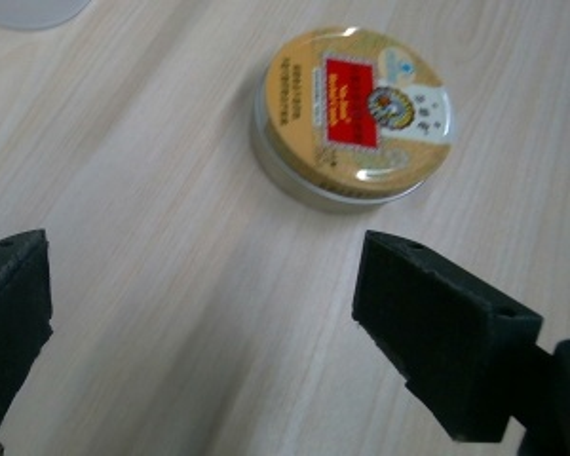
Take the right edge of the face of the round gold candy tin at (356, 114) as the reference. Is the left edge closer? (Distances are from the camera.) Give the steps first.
Normal (right, down, forward): [0.33, -0.33, -0.88]
Result: yes
